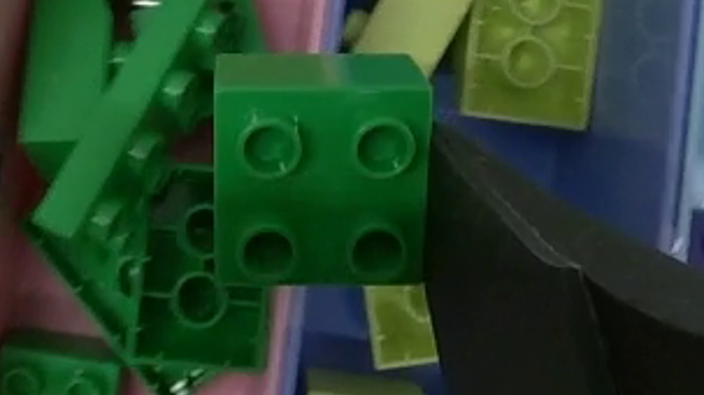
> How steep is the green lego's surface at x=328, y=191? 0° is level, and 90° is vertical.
18 degrees
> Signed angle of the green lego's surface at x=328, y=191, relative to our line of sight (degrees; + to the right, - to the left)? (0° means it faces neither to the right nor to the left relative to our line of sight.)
3
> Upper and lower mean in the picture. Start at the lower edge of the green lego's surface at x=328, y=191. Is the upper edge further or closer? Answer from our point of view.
Closer
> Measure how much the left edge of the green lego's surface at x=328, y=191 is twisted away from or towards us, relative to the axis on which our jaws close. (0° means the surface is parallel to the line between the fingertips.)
Away from us by 3 degrees
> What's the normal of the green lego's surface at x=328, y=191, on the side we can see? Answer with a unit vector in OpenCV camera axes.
x=0.07, y=0.39, z=-0.92
